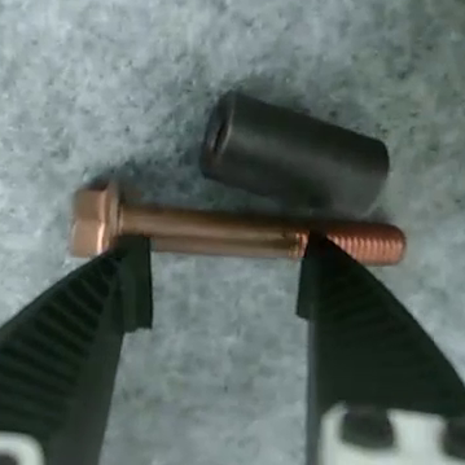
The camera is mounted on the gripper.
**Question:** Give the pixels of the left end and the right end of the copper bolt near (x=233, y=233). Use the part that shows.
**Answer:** (x=71, y=220) and (x=404, y=246)

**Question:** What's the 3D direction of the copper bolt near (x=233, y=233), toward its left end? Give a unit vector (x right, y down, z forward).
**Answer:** x=-0.96, y=-0.07, z=-0.26

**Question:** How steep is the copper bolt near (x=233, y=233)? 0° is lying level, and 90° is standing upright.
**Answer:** 4°.

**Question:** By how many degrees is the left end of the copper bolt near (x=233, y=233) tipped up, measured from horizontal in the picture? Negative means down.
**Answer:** 5

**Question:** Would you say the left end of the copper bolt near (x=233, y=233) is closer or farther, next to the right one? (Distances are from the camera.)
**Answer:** Closer.

